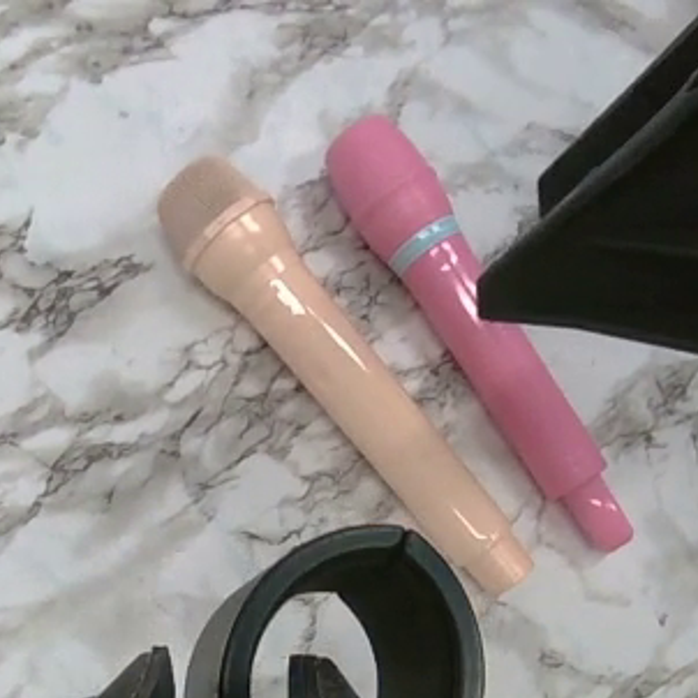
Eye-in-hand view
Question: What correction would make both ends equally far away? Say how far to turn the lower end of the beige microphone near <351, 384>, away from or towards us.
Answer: turn it away from us by 1 degree

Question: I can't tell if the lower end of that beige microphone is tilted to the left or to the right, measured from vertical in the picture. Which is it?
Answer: right

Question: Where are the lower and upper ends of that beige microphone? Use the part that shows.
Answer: <511, 587> and <181, 171>

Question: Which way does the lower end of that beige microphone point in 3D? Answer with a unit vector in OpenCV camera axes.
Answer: (0.63, 0.77, -0.05)

